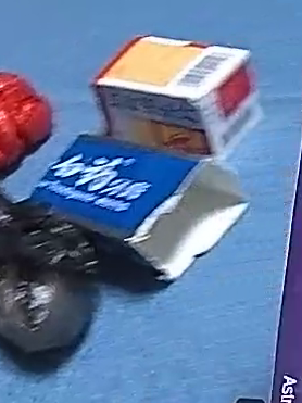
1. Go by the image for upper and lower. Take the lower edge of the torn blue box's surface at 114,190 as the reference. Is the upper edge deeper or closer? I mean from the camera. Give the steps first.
Normal (right, down, forward): (-0.37, -0.67, -0.64)
Result: Deeper.
